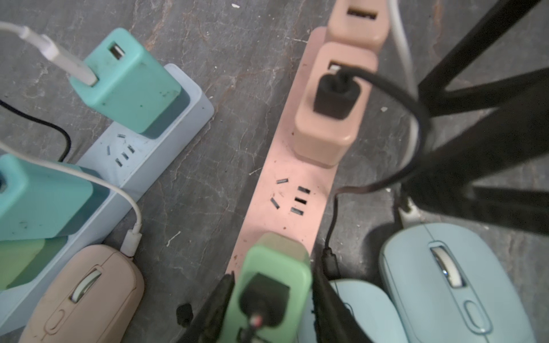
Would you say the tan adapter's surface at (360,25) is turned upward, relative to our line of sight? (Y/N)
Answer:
Y
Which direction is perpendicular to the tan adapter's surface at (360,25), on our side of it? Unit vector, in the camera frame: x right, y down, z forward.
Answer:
[-0.13, -0.17, -0.98]
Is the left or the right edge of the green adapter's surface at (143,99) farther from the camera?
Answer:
Right.
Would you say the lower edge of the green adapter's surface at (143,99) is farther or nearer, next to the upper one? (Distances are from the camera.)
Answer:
Farther.
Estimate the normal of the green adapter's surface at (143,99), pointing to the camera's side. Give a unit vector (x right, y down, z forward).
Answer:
[0.71, 0.65, -0.27]
